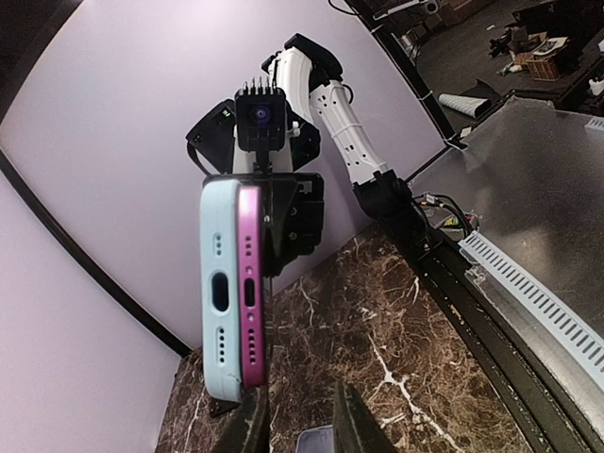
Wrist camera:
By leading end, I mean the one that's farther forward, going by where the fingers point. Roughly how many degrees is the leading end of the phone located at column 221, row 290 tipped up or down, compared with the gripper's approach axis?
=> up by 55°
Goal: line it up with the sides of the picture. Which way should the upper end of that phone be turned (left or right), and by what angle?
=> turn it right by 2°
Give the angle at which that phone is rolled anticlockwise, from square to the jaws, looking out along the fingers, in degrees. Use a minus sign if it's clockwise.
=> 2
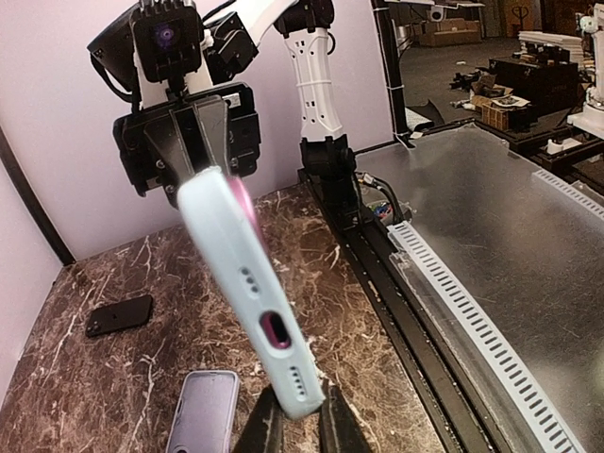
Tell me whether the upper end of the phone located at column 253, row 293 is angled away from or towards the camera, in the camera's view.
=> towards the camera
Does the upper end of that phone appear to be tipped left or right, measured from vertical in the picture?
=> left
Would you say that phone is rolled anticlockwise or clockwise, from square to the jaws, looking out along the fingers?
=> anticlockwise
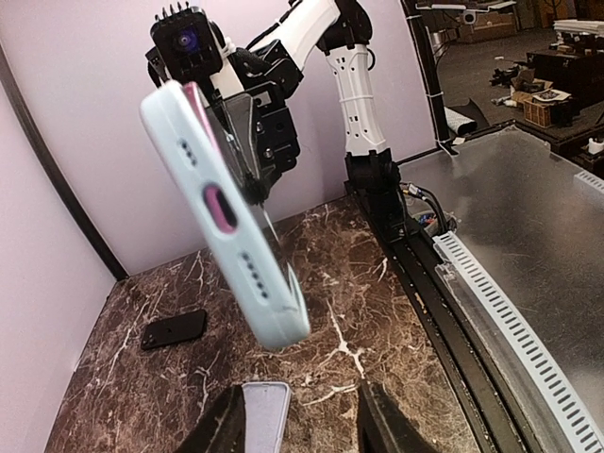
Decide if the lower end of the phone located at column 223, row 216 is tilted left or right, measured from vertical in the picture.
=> right
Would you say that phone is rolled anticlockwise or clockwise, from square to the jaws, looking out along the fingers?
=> anticlockwise
